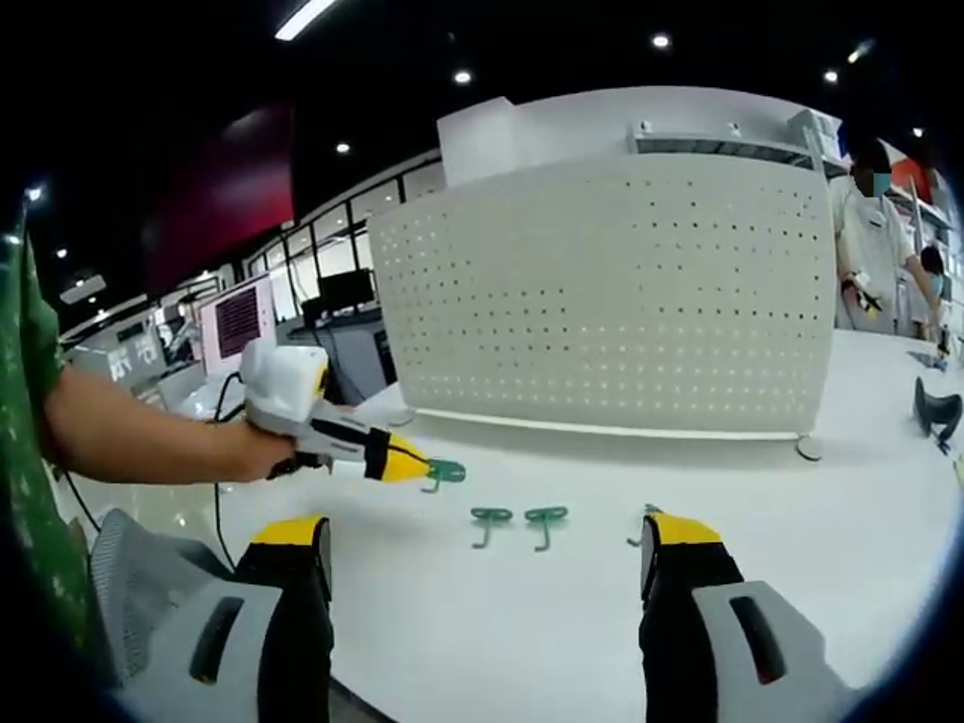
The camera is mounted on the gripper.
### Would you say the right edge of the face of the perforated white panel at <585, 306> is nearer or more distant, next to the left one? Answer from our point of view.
Nearer.

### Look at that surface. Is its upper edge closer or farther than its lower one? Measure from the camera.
Closer.

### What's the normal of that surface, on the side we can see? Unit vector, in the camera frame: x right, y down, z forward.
(-0.45, 0.34, -0.82)

